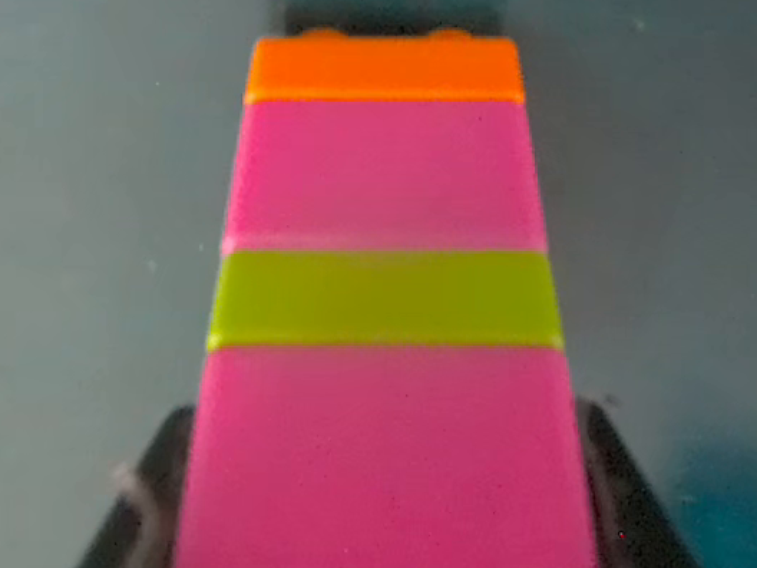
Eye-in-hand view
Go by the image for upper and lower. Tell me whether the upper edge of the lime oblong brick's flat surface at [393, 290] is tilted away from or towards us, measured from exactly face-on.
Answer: away from us
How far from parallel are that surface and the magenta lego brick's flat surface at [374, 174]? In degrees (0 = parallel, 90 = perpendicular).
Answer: 1°
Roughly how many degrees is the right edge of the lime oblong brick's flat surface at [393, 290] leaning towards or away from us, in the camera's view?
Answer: 3° away from us
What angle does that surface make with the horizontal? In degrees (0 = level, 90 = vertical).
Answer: 88°
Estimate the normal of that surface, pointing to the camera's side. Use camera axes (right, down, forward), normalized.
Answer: [0.03, -0.63, -0.78]
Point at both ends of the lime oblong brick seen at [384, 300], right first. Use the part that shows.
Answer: [559, 300] and [210, 299]
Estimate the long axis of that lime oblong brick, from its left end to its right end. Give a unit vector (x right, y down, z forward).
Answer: [1.00, 0.00, 0.02]
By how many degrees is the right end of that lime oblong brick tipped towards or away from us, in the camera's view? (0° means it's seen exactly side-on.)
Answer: 2° away from us
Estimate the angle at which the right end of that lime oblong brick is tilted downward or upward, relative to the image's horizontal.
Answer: 0°
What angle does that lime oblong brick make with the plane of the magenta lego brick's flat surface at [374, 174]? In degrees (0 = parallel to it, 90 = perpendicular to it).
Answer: 1°
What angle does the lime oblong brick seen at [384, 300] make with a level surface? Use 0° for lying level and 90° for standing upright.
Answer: 1°
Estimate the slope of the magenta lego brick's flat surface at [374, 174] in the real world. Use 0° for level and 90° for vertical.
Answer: 88°
